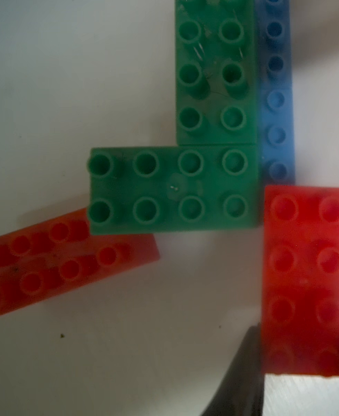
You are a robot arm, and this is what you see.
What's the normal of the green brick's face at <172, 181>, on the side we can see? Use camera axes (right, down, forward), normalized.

(-0.43, -0.01, -0.90)

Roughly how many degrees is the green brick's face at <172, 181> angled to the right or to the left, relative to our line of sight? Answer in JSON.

{"direction": "left", "degrees": 25}

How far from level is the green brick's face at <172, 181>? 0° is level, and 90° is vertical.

2°

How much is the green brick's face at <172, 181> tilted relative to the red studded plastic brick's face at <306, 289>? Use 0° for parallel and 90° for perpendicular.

4°

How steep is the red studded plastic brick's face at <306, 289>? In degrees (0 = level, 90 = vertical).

2°

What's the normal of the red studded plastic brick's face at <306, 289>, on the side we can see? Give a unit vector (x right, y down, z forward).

(-0.46, -0.06, -0.88)

